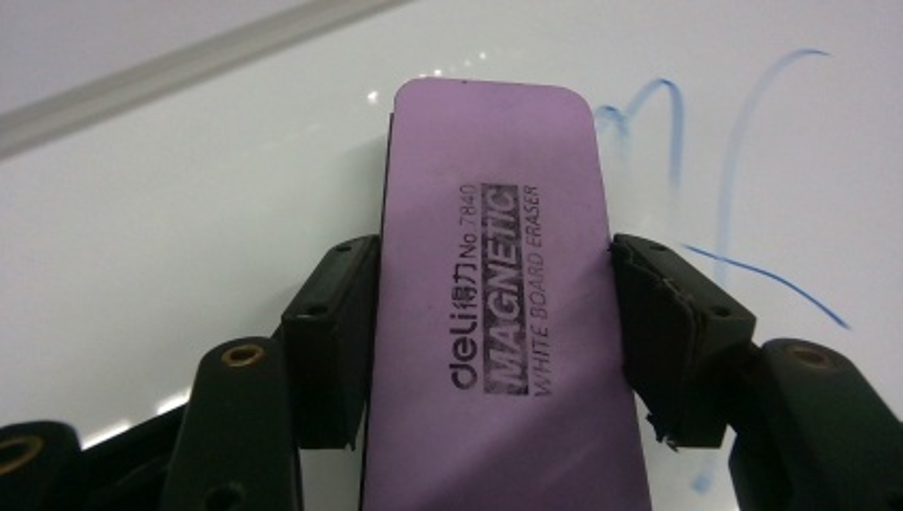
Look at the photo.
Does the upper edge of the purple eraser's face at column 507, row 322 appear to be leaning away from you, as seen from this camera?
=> yes
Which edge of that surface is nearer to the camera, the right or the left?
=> the left edge
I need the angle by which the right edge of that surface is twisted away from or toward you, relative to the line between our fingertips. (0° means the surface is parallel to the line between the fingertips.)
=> 4 deg away from me
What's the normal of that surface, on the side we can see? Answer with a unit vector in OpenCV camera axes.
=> (0.07, -0.41, -0.91)
